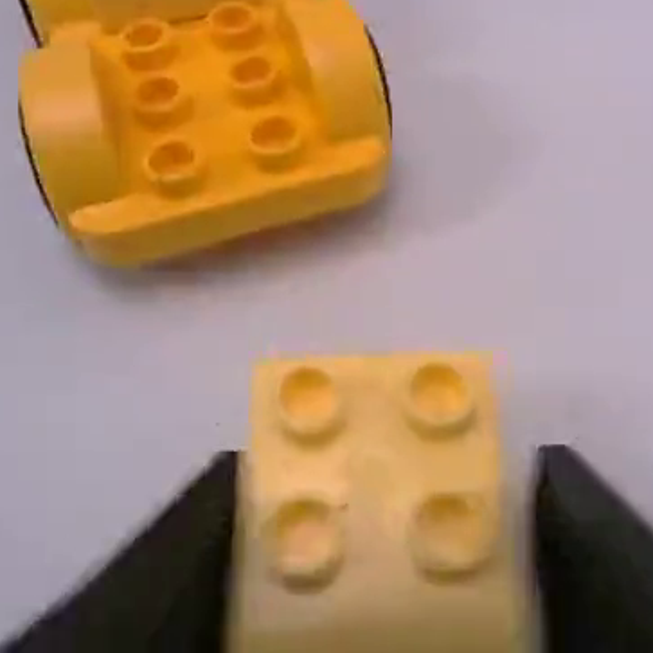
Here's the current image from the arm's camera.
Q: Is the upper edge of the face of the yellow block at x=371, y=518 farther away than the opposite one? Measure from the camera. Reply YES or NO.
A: YES
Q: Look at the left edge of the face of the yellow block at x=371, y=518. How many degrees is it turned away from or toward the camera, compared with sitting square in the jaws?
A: 4° toward.
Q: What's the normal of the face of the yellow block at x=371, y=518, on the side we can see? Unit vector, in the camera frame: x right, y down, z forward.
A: [-0.03, -0.45, -0.89]
